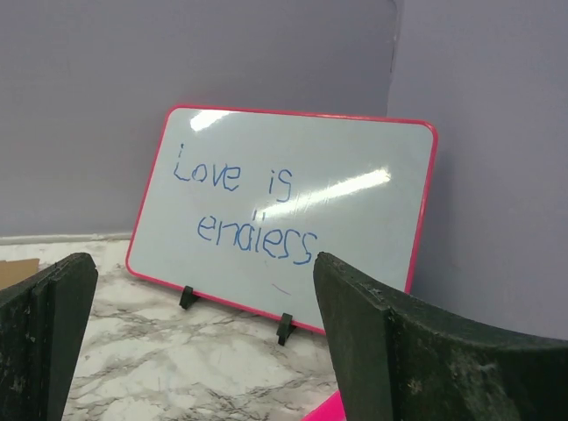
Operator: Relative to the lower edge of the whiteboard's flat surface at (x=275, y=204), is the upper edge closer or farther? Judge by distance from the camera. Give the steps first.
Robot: Normal (right, down, forward): (-0.23, -0.22, -0.95)
Result: farther
